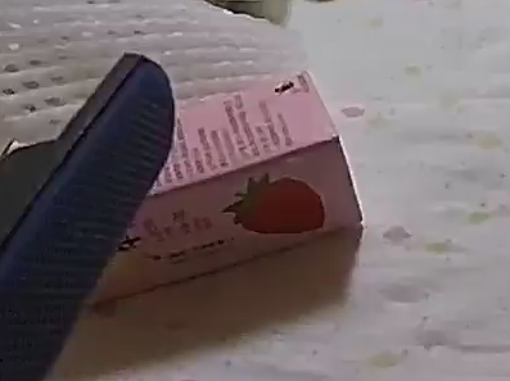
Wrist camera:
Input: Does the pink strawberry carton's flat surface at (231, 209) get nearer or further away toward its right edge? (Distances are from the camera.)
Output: Further away
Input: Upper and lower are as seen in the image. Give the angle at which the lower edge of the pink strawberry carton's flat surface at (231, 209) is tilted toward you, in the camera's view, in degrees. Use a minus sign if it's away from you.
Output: -46
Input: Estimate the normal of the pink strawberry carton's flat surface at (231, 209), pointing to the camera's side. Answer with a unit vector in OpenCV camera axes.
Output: (0.21, 0.69, -0.69)
